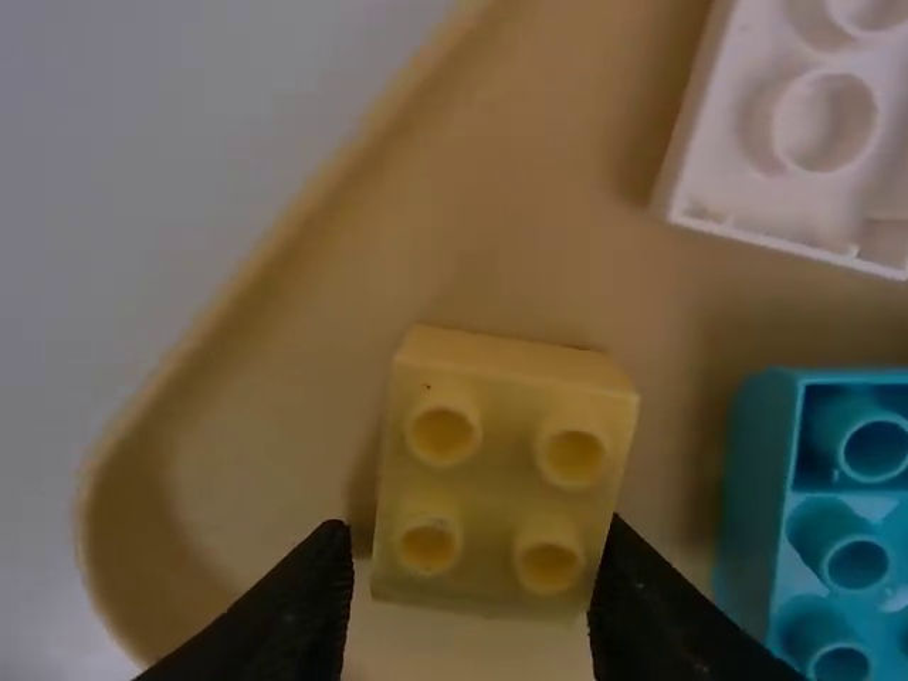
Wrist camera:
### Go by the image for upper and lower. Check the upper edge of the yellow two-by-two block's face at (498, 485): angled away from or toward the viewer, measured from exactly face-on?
Toward the viewer

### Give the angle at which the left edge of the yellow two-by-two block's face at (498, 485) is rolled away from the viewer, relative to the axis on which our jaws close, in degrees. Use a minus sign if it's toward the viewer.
4

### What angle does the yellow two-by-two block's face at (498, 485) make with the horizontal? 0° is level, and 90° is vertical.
3°

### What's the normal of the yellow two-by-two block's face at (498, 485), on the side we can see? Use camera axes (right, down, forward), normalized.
[-0.10, 0.20, -0.97]

